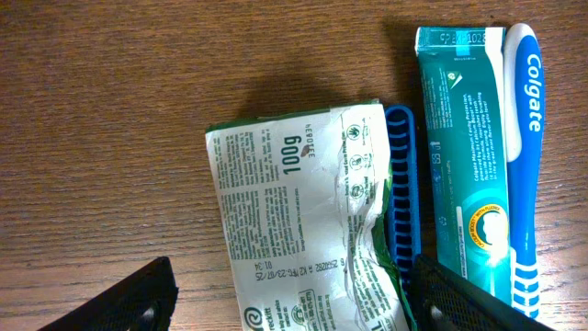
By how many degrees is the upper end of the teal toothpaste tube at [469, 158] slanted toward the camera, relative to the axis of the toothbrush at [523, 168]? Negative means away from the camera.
-6
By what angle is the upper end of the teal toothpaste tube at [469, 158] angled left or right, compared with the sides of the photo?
4° left
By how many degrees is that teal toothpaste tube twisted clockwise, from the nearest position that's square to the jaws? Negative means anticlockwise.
-3
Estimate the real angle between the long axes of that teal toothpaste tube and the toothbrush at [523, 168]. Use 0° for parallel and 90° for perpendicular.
7°
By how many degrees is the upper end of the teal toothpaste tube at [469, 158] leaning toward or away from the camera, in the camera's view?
3° away from the camera
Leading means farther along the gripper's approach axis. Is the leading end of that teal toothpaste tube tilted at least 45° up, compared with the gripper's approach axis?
yes
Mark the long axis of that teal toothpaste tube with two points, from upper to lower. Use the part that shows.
[459, 16] and [477, 300]
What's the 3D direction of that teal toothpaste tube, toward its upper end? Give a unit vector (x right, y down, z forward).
[-0.04, -1.00, 0.05]
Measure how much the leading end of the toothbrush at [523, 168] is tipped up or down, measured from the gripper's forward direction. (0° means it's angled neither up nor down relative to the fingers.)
68° up
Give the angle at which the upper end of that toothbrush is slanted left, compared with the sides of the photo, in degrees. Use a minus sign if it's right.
0
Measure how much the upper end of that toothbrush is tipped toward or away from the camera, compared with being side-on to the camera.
6° toward the camera
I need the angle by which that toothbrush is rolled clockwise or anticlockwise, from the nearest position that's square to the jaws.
4° anticlockwise
